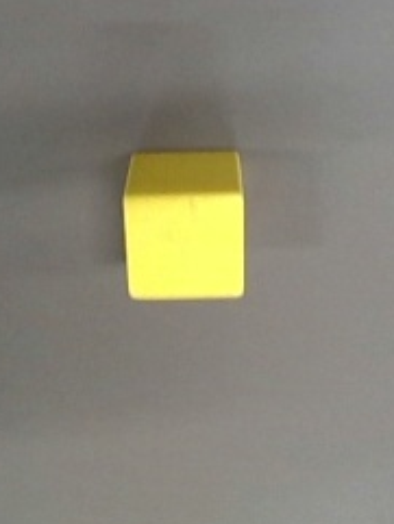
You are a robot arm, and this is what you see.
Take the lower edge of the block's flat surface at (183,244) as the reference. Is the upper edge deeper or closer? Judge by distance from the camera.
closer
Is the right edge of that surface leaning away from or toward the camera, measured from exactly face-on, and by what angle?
5 degrees toward
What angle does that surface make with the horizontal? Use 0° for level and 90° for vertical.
3 degrees
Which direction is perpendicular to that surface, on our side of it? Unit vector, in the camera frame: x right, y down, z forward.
(-0.06, 0.49, -0.87)
